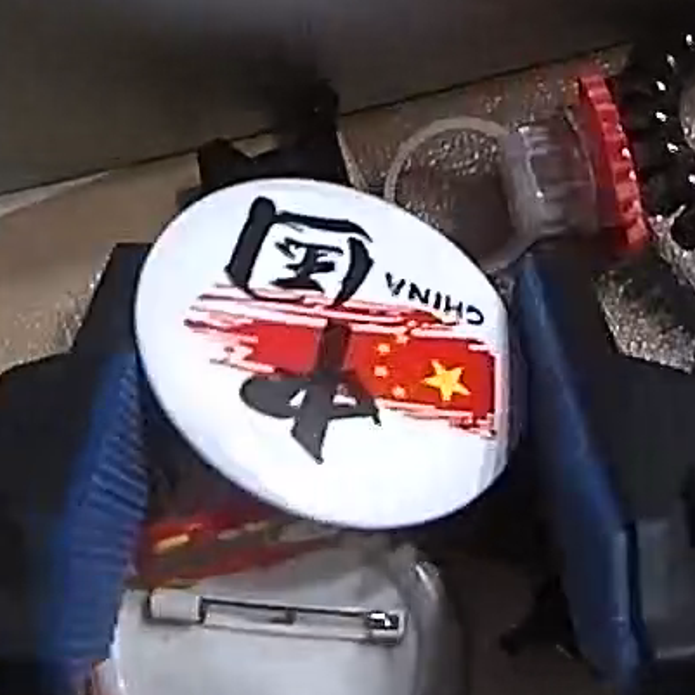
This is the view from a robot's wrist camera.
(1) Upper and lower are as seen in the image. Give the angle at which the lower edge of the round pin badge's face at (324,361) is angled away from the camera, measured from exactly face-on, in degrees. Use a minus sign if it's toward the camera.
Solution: -33
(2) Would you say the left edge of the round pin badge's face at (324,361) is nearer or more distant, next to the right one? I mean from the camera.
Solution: nearer
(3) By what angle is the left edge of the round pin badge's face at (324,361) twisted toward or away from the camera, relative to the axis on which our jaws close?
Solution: 16 deg toward
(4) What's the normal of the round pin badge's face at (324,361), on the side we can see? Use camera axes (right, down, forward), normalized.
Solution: x=0.29, y=-0.53, z=-0.79
